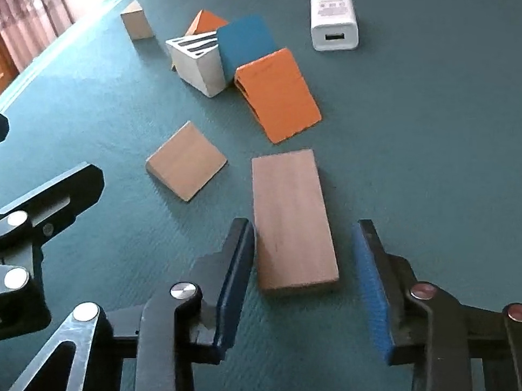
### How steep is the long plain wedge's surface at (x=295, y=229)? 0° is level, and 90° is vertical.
3°

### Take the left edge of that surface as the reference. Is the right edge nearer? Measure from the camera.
yes

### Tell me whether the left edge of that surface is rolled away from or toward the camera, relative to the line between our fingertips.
away from the camera

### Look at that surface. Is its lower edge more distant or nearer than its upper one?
nearer

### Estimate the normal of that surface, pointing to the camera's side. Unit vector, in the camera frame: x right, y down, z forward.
(-0.25, -0.48, -0.84)

